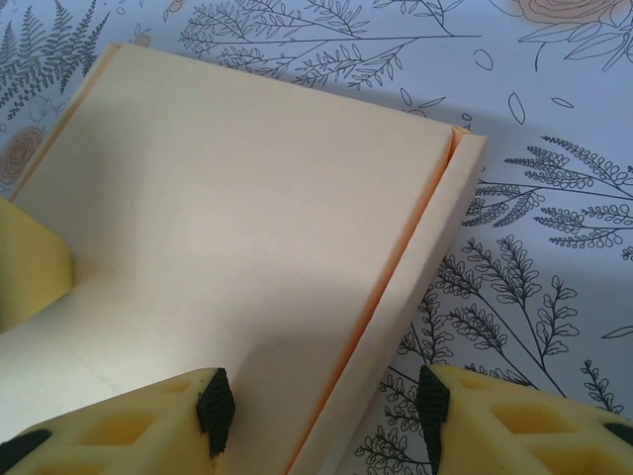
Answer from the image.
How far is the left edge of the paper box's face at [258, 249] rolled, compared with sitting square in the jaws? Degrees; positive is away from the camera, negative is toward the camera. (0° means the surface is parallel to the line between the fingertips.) 15
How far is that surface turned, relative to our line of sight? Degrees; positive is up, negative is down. 16
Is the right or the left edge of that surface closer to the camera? the right edge
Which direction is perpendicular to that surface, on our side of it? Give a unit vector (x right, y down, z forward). (-0.27, -0.28, -0.92)
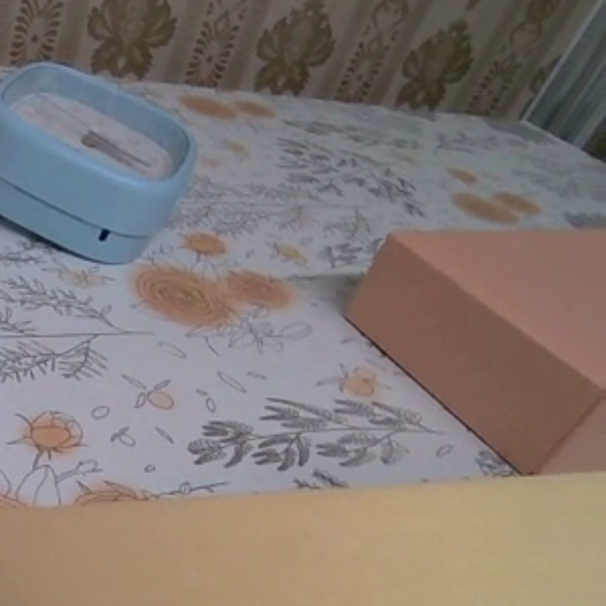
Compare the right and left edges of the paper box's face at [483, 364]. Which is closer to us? the right edge
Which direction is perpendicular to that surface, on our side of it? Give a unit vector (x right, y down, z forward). (-0.71, 0.04, -0.70)
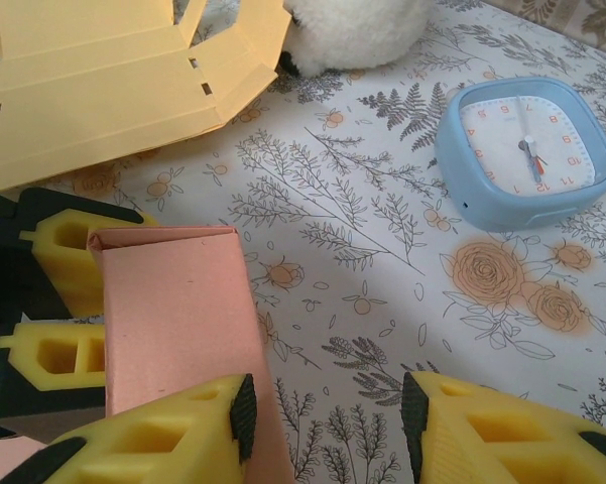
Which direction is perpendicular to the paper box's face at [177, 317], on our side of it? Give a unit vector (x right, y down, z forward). (0.10, -0.56, -0.82)
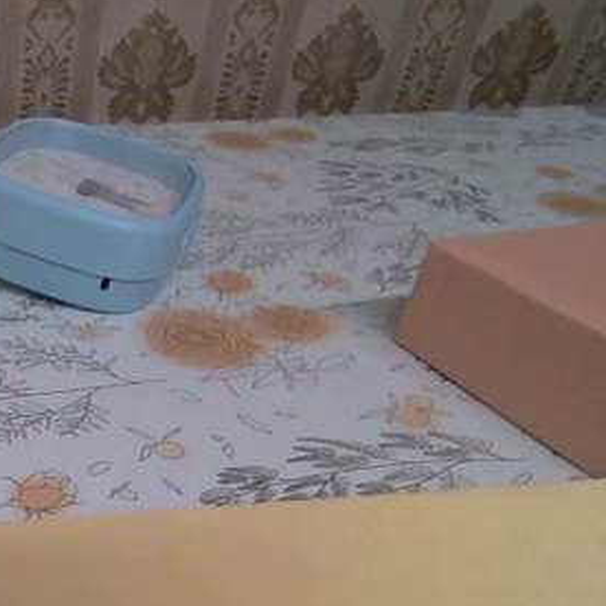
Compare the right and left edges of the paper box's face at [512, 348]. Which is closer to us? the right edge
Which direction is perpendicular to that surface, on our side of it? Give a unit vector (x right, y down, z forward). (-0.78, 0.10, -0.62)
